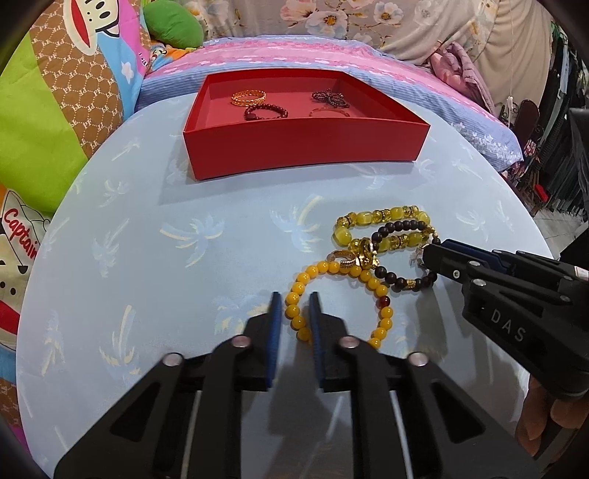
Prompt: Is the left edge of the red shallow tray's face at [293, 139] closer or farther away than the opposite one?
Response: Closer.

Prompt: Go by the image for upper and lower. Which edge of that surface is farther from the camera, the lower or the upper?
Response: Lower.

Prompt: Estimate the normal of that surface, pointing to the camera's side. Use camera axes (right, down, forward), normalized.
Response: x=0.25, y=0.81, z=-0.54

